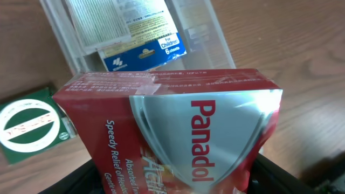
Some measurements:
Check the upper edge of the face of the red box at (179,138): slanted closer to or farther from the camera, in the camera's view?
Closer.
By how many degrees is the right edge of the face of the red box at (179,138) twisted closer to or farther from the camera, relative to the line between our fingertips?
0°.
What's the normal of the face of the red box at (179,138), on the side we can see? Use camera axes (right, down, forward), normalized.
x=-0.01, y=0.40, z=-0.92
